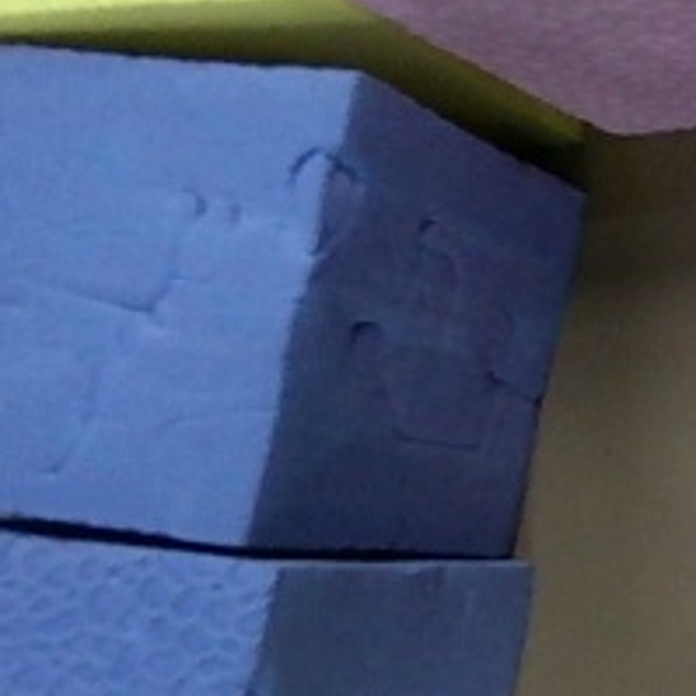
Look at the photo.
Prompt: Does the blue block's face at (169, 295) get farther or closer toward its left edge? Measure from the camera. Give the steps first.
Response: Normal (right, down, forward): [-0.57, -0.19, -0.80]
Result: Farther

